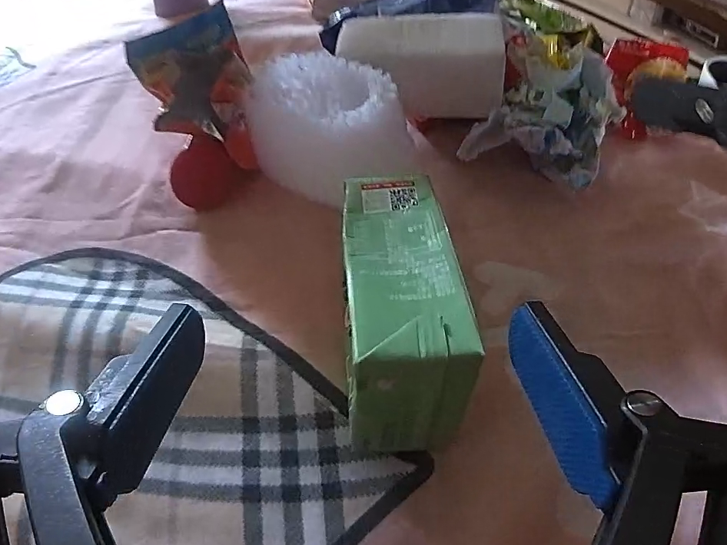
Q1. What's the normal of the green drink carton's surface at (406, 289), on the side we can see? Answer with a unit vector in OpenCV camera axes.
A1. (-0.05, -0.76, -0.65)

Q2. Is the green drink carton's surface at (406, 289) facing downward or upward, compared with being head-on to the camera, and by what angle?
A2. Up by 47 deg.

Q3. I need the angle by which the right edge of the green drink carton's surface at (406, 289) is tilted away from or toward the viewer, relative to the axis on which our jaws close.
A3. Toward by 4 deg.

